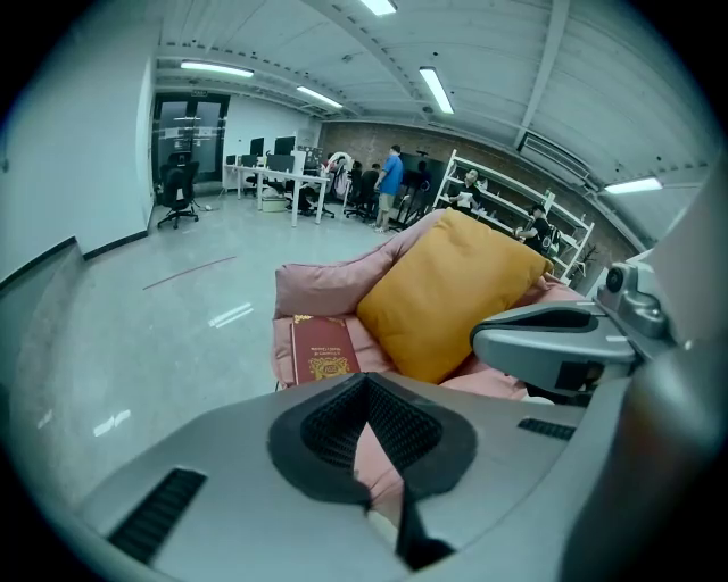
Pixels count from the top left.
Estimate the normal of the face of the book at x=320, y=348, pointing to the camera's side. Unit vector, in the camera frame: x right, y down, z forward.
[0.45, -0.67, -0.59]
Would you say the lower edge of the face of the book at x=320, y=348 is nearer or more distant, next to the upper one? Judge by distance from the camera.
Nearer.
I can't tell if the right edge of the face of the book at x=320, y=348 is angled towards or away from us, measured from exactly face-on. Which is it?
Away from us.
